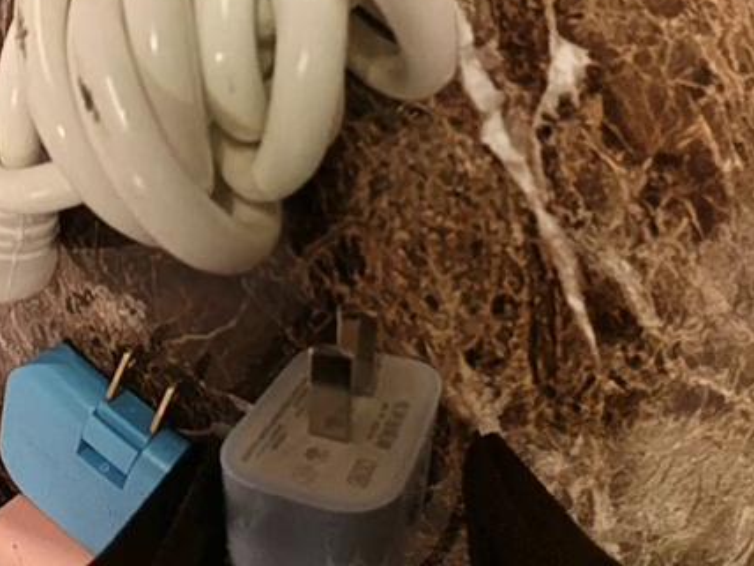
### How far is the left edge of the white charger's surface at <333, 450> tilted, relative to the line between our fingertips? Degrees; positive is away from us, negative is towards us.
-7

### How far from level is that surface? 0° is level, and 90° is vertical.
90 deg

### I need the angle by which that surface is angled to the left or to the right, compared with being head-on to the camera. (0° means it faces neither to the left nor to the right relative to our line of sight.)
right by 9 deg

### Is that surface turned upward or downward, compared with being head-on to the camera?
up

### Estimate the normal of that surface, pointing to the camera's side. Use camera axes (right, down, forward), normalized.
x=0.13, y=-0.89, z=-0.43

